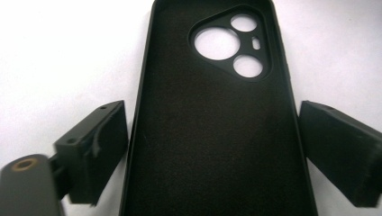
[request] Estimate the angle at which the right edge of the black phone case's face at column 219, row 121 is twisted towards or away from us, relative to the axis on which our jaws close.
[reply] 0 deg
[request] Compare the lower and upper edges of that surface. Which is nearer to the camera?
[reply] lower
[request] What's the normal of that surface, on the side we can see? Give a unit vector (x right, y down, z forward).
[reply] (0.00, -0.43, -0.90)
